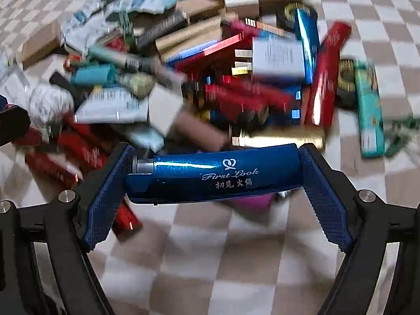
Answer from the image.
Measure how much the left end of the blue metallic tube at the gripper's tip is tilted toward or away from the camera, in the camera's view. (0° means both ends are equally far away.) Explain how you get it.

Ends: left x=125, y=182; right x=301, y=164
Axis, right to left (right, down, forward): x=-0.99, y=0.10, z=-0.08
Result: Toward the camera by 6 degrees

